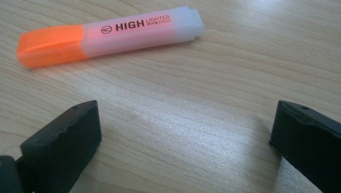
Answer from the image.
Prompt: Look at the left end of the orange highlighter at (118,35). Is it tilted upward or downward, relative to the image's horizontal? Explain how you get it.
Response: Ends: left (15,54); right (202,21)
Result: Downward.

